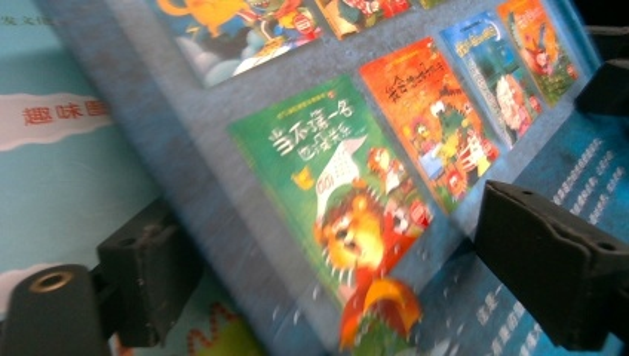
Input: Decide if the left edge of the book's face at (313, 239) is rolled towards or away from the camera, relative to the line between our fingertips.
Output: towards the camera
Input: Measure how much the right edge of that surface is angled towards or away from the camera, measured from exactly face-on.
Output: away from the camera by 19°
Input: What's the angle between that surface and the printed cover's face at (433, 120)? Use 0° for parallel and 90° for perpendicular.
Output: 10°
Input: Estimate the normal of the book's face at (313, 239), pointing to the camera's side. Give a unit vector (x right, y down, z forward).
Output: (0.33, -0.18, -0.92)
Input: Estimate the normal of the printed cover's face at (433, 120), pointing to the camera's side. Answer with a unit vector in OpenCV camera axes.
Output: (0.46, -0.26, -0.85)
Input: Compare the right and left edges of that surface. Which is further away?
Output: the right edge
